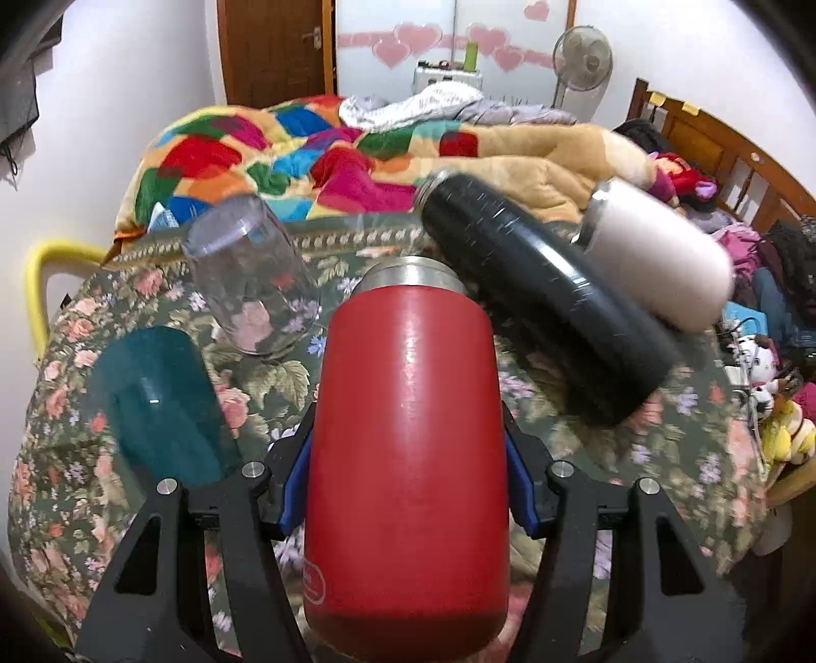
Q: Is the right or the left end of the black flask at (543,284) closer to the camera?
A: right
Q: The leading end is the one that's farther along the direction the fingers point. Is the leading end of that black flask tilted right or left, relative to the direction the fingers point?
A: left
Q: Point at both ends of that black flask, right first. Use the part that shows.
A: (646,399) and (423,183)
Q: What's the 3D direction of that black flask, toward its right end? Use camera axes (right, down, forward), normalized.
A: (0.53, 0.71, -0.47)
